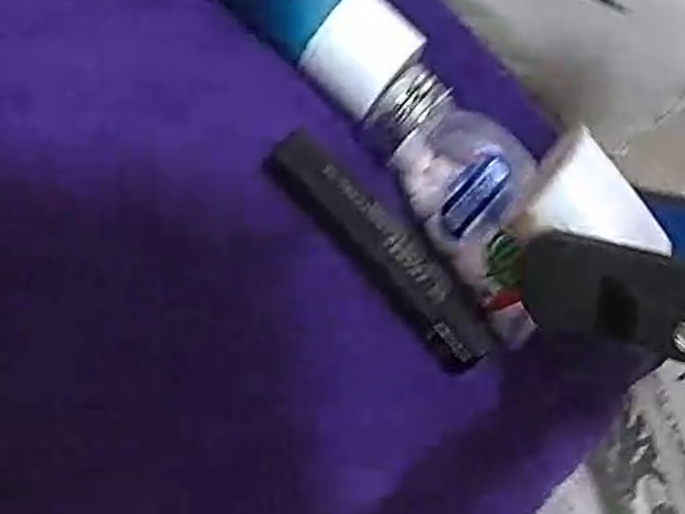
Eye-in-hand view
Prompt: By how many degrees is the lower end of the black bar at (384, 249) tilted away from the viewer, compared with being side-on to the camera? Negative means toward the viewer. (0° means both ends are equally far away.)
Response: 5

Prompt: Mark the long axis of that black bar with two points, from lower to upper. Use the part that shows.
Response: (482, 361) and (278, 143)

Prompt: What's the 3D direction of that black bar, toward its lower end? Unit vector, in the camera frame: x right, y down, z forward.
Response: [0.72, 0.69, 0.05]

